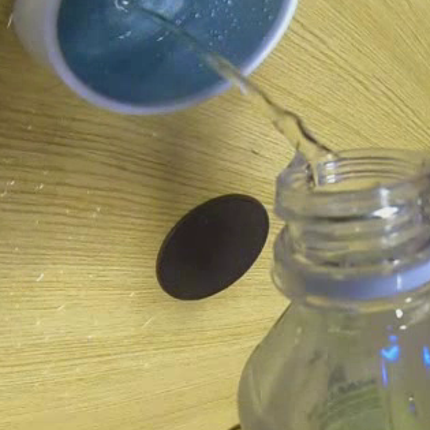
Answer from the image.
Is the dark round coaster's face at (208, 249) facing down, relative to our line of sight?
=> yes
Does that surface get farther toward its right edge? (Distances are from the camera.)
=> yes
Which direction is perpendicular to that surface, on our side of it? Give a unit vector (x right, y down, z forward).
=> x=0.48, y=0.52, z=-0.70
